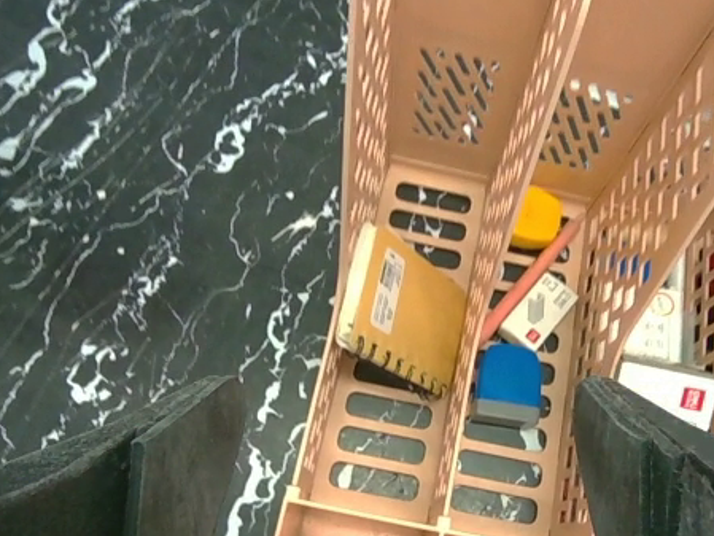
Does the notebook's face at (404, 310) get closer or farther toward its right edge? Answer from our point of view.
Farther

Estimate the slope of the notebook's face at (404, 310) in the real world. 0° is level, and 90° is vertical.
49°

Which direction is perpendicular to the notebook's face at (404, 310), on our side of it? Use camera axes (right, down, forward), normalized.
[0.72, -0.11, -0.68]

